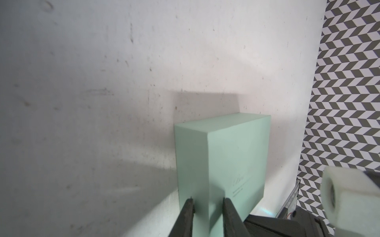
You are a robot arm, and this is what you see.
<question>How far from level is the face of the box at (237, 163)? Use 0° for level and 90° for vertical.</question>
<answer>2°</answer>
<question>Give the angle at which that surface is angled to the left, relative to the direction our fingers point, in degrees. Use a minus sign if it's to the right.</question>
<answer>-42</answer>
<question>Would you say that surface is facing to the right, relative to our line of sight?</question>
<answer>yes</answer>
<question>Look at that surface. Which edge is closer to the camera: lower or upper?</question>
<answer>upper</answer>
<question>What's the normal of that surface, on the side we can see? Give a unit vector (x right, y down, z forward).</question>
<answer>[0.62, 0.16, -0.77]</answer>
